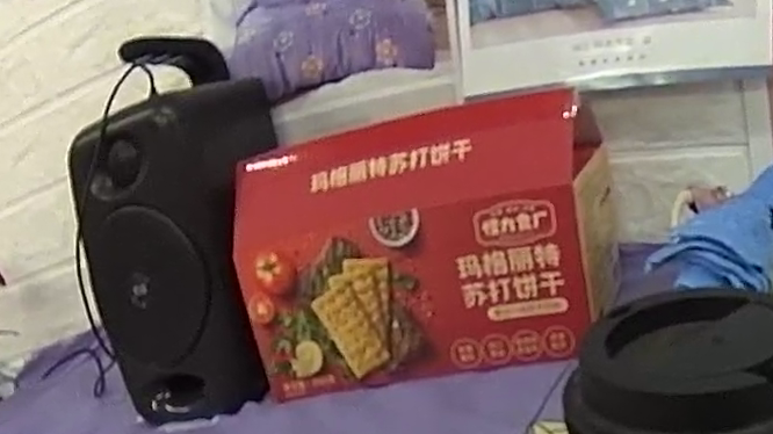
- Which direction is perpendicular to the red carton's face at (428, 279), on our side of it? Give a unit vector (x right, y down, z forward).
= [-0.36, 0.25, -0.90]
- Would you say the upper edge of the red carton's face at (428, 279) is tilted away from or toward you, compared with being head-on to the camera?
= Toward.
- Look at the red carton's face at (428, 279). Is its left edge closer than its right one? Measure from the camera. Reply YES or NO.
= NO
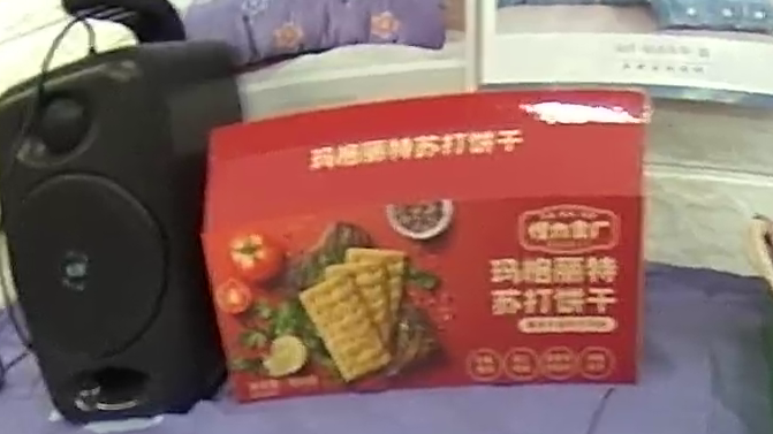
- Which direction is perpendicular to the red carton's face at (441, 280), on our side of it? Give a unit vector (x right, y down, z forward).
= [-0.22, 0.24, -0.94]
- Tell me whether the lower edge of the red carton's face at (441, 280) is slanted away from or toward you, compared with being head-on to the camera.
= Away.
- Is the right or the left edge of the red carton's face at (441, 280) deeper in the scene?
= Left.
